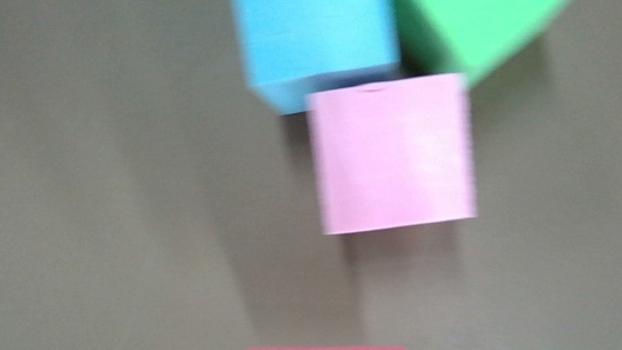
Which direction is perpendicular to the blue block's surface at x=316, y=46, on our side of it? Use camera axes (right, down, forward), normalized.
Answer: x=-0.14, y=-0.05, z=-0.99
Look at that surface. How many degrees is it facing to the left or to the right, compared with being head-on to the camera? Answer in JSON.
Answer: {"direction": "left", "degrees": 8}
